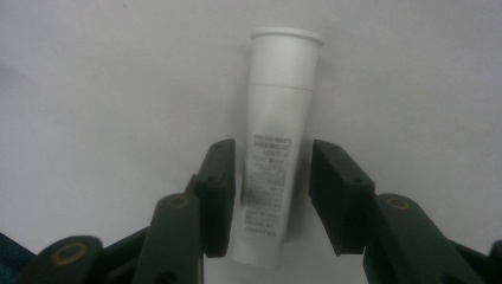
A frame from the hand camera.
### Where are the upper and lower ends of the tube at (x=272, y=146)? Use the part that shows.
(x=285, y=27) and (x=258, y=266)

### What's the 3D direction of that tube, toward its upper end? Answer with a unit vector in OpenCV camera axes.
(0.09, -0.97, -0.20)

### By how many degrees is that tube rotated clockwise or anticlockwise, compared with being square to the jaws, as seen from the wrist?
5° clockwise

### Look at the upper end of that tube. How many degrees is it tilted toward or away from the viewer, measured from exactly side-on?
15° toward

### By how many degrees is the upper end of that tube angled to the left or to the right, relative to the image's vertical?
6° right

